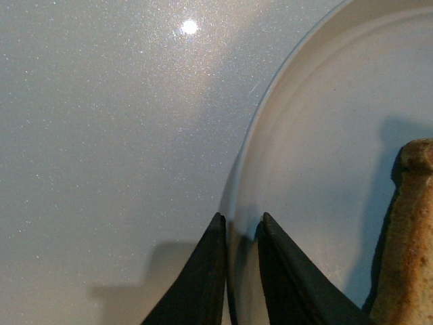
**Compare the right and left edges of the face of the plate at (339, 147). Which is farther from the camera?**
the right edge

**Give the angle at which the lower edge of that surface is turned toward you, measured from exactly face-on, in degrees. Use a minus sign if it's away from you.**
6

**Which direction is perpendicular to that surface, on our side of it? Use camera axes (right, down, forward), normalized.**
[0.13, -0.04, -0.99]

